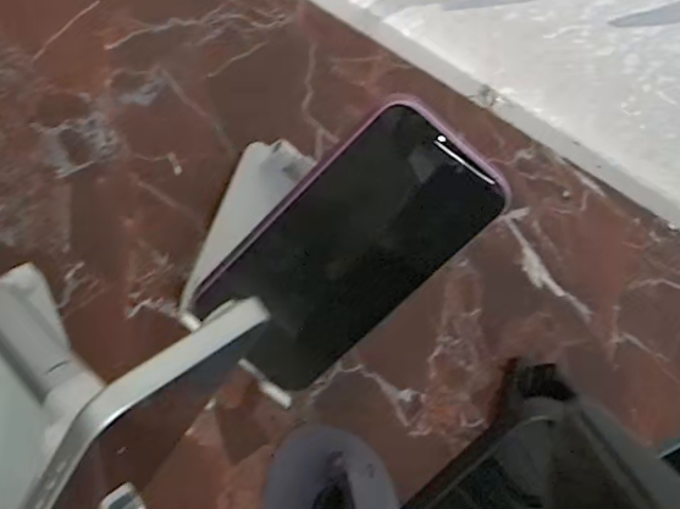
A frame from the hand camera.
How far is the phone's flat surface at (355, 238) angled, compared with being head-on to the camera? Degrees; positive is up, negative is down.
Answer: -35
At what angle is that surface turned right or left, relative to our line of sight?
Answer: 4 degrees right
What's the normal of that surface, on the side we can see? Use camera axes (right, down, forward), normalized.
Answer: (0.04, 0.58, -0.81)
